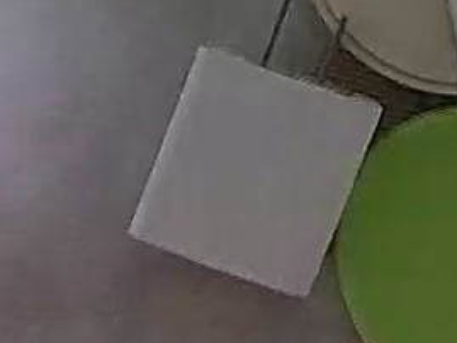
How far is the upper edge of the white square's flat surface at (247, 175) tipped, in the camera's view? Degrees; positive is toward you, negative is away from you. 10
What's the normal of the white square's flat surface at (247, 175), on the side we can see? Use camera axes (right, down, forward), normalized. [-0.02, 0.17, -0.98]
